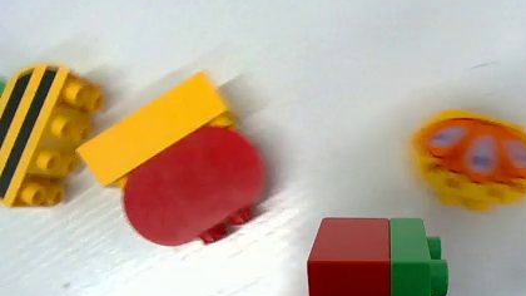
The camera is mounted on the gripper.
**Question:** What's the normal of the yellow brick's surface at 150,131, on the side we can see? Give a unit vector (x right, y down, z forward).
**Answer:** (-0.13, -0.13, -0.98)

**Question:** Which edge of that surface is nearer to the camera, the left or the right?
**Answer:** right

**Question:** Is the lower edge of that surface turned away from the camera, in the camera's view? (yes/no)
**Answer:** no

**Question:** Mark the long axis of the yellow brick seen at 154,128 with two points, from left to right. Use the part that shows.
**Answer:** 88,168 and 217,89

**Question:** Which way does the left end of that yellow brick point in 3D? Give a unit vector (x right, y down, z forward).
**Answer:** (-0.84, 0.54, 0.05)

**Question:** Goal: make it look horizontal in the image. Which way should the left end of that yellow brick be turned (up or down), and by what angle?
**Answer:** turn it up by 31 deg

